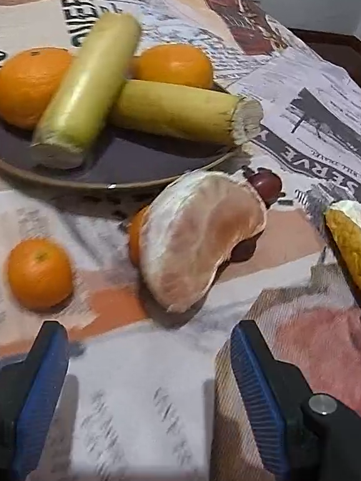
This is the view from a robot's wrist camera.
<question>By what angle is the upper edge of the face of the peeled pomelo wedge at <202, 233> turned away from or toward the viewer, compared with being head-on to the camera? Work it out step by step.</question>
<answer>Normal (right, down, forward): [0.71, -0.06, -0.71]
Result: Away from the viewer by 6 deg</answer>
